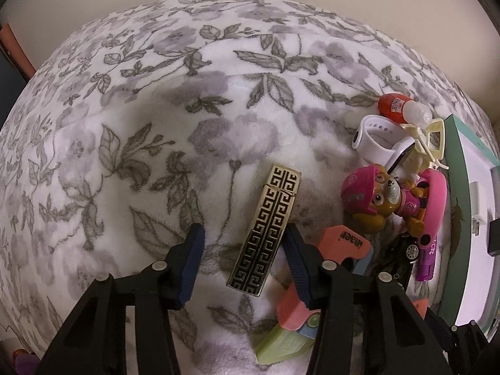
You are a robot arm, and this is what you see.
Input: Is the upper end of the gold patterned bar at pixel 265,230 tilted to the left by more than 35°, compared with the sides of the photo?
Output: Nope
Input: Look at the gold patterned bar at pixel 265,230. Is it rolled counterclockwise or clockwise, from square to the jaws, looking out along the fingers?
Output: CW
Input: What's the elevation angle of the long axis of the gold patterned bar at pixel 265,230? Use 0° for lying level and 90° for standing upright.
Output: 0°
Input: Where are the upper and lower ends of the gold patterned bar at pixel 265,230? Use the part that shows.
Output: 285,167 and 242,291
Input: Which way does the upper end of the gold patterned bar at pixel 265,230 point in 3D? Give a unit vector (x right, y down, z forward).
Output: x=0.33, y=-0.90, z=0.27
